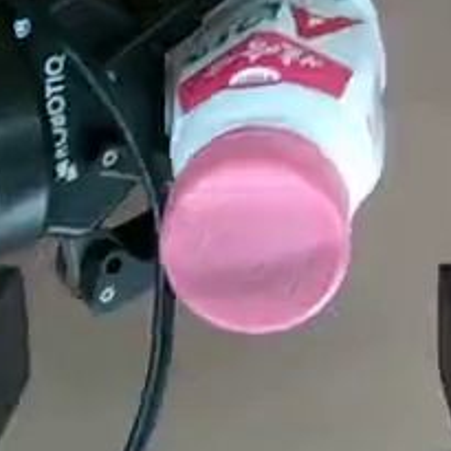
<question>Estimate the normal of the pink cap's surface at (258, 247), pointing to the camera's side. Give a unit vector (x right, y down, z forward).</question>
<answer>(-0.11, 0.34, -0.94)</answer>
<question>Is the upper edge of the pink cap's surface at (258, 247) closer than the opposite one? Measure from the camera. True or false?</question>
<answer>True</answer>
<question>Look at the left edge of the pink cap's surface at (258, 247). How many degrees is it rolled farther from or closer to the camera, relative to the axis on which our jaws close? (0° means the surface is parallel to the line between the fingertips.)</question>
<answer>3° farther</answer>
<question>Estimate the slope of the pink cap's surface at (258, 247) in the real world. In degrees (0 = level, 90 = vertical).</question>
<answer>6°</answer>
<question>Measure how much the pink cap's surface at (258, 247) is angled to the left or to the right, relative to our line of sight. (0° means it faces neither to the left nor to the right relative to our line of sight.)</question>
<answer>5° left</answer>
